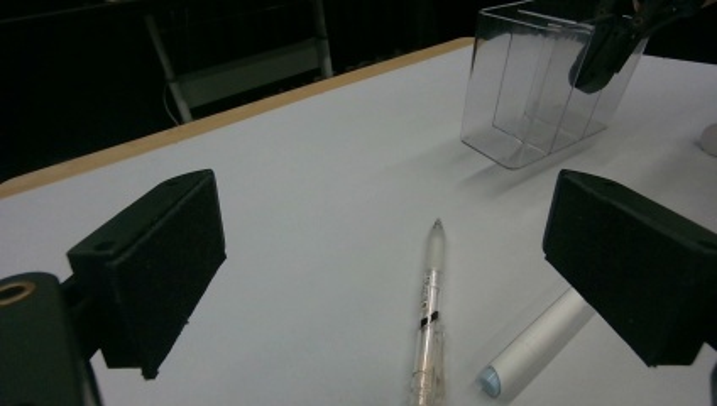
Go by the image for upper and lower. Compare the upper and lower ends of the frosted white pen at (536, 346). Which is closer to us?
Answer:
lower
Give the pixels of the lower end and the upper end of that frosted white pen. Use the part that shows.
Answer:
(489, 394) and (583, 297)
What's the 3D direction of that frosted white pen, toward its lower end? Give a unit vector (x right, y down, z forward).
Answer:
[-0.79, 0.39, -0.47]
